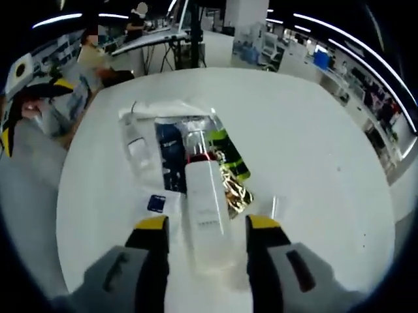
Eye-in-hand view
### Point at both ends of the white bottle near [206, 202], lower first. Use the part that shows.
[215, 271] and [198, 131]

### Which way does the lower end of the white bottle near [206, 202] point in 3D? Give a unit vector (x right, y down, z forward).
(0.12, 0.83, -0.55)

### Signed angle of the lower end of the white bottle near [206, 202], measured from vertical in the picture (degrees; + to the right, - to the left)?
7

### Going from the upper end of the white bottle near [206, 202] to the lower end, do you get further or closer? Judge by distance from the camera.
closer

